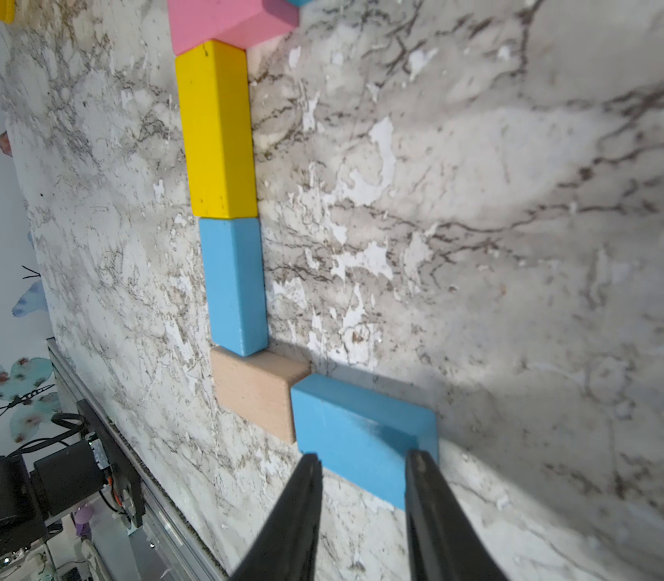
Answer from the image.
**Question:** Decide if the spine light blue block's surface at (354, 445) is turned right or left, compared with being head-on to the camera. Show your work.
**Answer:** Normal (right, down, forward): (-0.64, 0.20, -0.75)
Result: Left.

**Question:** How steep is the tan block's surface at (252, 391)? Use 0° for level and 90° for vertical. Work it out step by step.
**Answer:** Normal (right, down, forward): (-0.66, 0.21, -0.72)
Up: (-0.67, 0.21, -0.72)
Result: 1 degree.

